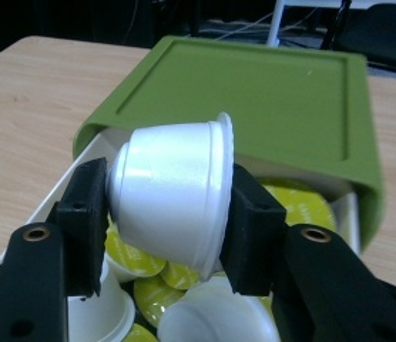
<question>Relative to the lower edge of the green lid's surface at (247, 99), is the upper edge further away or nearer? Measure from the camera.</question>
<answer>further away</answer>
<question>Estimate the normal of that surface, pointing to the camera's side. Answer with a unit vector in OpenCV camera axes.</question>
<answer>x=0.06, y=-0.71, z=-0.70</answer>
